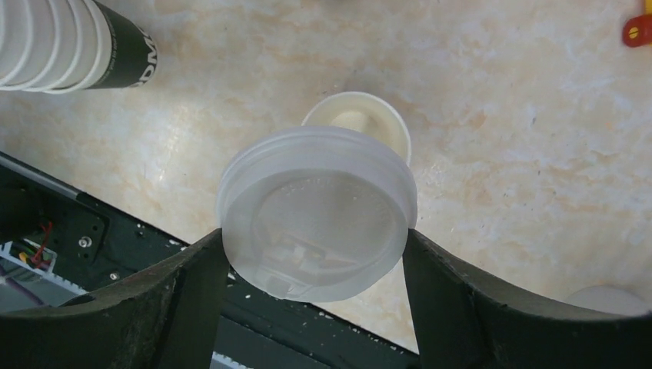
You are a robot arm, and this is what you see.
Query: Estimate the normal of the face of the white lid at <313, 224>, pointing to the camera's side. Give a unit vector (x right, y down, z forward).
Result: x=0.03, y=0.50, z=-0.87
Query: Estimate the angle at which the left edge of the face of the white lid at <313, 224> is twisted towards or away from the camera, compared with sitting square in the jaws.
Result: towards by 1 degree
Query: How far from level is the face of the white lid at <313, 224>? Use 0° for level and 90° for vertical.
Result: 19 degrees
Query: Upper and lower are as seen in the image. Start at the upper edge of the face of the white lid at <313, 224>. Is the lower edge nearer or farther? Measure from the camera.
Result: farther
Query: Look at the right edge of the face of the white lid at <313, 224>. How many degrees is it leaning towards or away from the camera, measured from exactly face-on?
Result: 0 degrees
